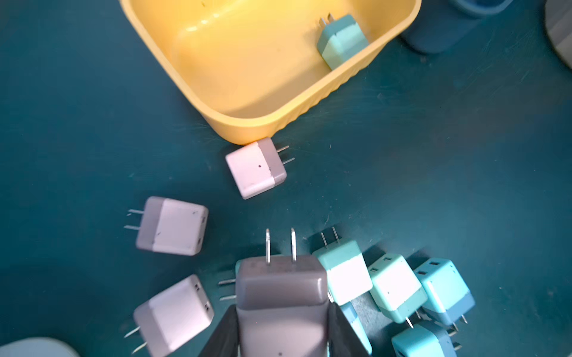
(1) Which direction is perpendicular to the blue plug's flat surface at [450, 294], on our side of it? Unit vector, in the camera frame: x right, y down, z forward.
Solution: [0.13, -0.15, -0.98]
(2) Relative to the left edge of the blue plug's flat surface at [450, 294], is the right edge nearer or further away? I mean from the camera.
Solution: Further away
